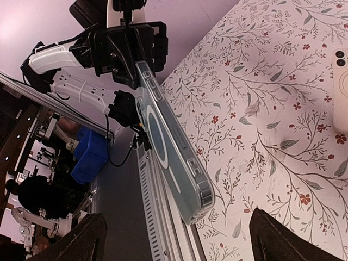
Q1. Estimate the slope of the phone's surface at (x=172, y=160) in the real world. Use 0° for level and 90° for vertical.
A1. 42 deg.

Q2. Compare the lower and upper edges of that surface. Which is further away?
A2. The lower edge.

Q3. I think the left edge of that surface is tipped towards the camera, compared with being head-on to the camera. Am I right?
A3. No.

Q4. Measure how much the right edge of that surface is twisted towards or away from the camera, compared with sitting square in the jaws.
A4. Towards the camera by 67 deg.

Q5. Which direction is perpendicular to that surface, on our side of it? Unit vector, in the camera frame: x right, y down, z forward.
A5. (-0.92, 0.24, -0.31)

